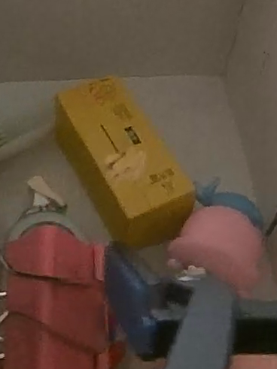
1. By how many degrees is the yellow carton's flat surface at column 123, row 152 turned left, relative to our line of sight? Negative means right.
-5
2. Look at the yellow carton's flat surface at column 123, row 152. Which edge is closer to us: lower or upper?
the lower edge
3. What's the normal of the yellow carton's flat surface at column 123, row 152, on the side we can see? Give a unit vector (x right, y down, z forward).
x=0.10, y=-0.54, z=-0.84
